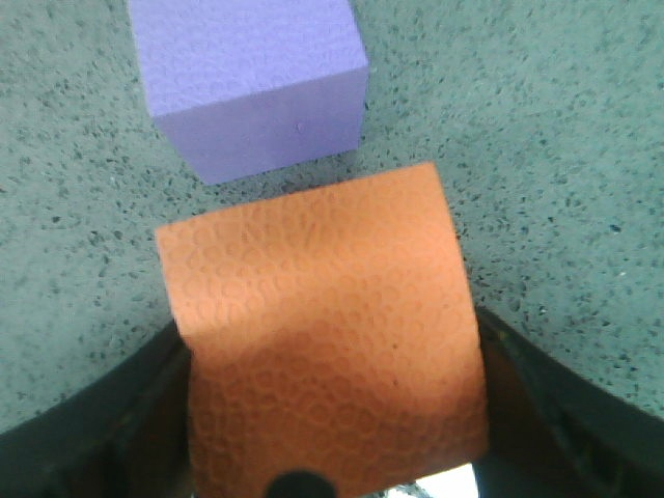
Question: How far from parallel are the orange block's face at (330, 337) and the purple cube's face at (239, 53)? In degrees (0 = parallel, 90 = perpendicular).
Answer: 7 degrees

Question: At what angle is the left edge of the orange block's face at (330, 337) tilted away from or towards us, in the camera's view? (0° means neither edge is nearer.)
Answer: 4 degrees towards

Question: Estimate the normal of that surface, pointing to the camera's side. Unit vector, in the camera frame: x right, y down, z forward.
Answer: [0.07, -0.11, -0.99]

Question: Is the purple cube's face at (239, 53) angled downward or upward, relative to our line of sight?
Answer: up

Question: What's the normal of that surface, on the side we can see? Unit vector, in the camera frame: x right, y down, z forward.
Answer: [-0.01, -0.20, -0.98]

